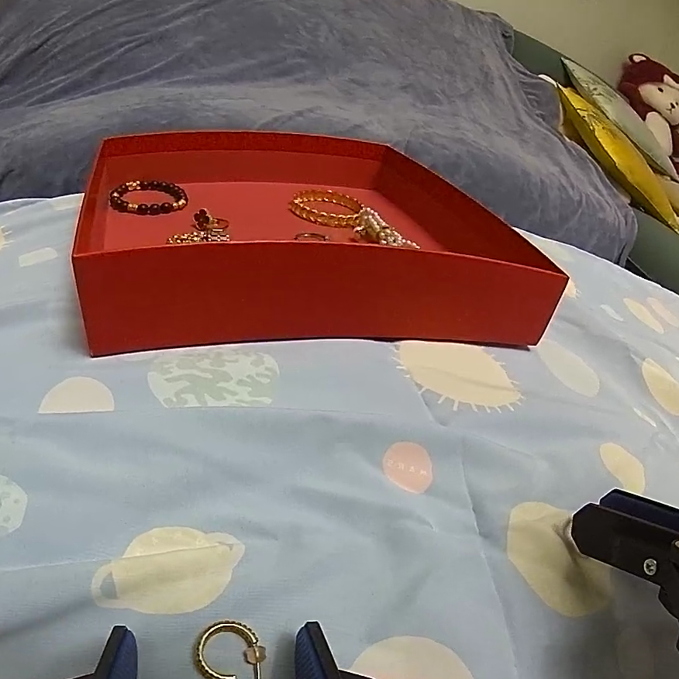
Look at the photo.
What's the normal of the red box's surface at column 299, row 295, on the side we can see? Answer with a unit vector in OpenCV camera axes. (0.32, 0.60, -0.74)
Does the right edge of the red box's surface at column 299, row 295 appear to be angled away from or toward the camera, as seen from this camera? Away
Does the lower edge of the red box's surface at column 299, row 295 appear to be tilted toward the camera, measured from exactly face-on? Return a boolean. False
